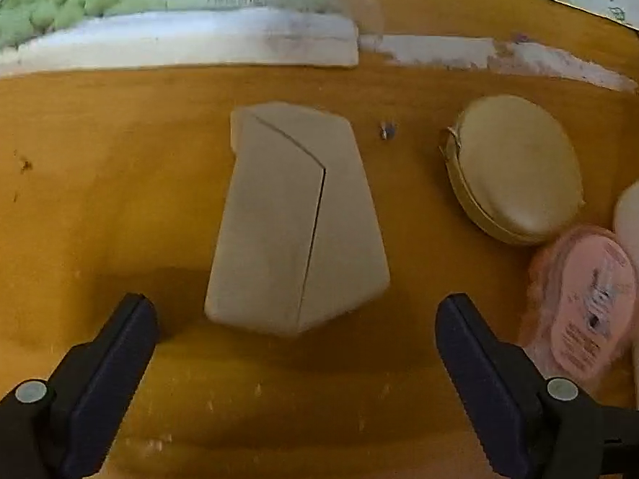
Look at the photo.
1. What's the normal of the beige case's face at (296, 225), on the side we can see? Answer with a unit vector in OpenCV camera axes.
x=0.20, y=-0.18, z=-0.96
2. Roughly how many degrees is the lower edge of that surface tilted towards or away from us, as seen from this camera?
towards us by 13°
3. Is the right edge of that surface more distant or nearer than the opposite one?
more distant
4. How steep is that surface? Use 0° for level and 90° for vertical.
4°
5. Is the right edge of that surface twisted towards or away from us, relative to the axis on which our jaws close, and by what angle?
away from us by 7°
